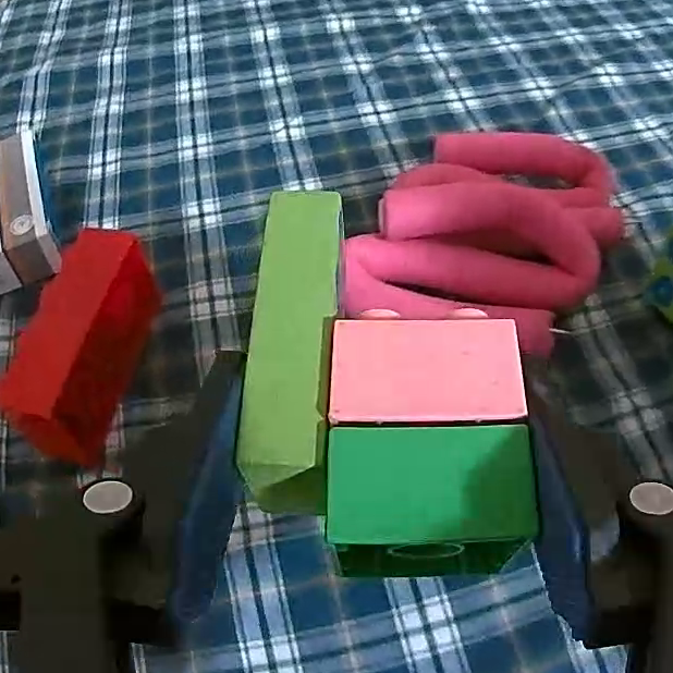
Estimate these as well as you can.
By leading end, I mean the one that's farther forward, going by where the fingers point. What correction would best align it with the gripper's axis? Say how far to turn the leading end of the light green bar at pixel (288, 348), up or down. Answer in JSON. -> {"turn": "down", "degrees": 31}
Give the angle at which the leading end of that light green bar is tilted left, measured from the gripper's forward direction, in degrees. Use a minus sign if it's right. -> -3
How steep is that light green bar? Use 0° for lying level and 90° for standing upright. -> 2 degrees.
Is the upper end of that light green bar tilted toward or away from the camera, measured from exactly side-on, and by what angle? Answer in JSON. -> {"direction": "away", "degrees": 32}
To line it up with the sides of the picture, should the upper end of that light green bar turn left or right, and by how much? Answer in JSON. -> {"turn": "left", "degrees": 7}
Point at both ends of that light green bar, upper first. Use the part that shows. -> (310, 188) and (270, 506)
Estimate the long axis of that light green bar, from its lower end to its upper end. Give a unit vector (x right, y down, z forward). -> [0.07, -0.85, 0.52]
